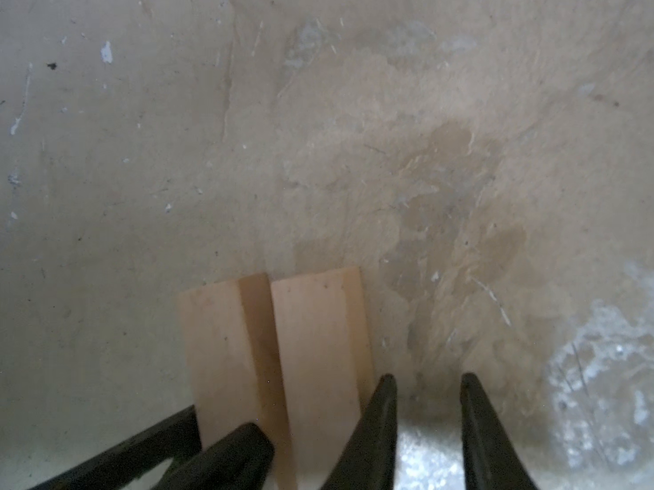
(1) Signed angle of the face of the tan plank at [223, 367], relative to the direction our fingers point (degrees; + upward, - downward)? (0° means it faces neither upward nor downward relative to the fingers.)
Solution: 27
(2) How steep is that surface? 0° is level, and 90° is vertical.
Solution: 2°
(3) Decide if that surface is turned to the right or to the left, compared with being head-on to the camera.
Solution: Left
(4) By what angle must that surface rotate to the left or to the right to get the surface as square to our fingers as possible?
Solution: Turn it right by 12°
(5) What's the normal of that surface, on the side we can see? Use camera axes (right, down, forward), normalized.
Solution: [-0.48, 0.06, -0.88]
